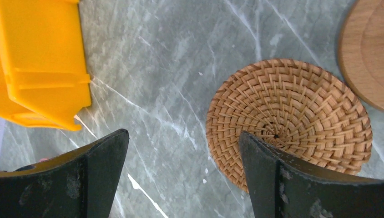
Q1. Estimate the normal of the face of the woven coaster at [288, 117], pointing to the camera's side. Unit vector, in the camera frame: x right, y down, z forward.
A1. (-0.46, 0.15, -0.88)

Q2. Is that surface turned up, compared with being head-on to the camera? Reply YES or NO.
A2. NO

